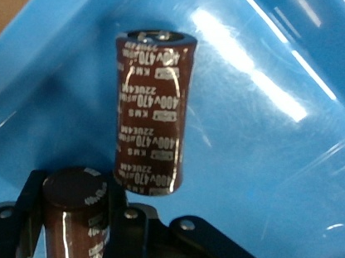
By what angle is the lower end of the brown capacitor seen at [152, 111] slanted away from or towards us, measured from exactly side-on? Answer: Away by 27 deg.
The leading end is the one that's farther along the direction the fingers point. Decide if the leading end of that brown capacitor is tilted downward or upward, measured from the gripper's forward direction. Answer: Down.
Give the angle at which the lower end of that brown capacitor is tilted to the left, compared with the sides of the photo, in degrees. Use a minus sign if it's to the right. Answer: 4
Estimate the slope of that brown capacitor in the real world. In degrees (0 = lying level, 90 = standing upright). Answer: 1 deg.
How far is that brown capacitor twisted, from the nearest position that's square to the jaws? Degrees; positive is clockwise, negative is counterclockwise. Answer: 1
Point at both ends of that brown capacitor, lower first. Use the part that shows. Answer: [146, 195] and [158, 30]
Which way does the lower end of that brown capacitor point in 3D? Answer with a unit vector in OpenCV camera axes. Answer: (-0.10, 0.88, 0.47)
